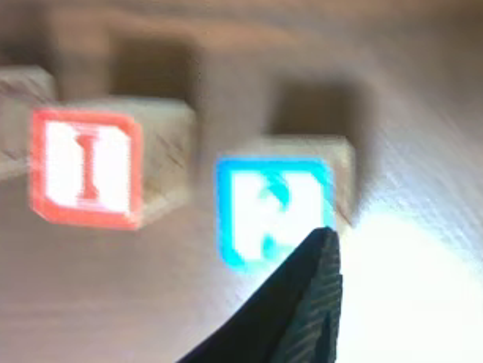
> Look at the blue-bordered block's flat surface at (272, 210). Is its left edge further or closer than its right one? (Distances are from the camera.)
Further.
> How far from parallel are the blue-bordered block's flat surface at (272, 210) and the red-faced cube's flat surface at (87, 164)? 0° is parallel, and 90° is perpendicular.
2 degrees.
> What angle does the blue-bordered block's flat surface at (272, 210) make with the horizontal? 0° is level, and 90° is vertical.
1 degree.
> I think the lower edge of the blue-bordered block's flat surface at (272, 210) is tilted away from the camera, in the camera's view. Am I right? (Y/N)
Y
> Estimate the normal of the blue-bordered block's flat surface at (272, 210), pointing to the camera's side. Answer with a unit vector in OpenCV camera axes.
x=-0.40, y=0.25, z=-0.88
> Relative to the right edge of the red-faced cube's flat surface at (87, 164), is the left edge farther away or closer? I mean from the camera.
Farther away.
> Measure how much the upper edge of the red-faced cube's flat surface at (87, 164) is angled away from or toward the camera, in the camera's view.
Toward the camera by 13 degrees.
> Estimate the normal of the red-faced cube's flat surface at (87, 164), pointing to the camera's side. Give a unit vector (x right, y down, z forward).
x=-0.38, y=0.23, z=-0.90
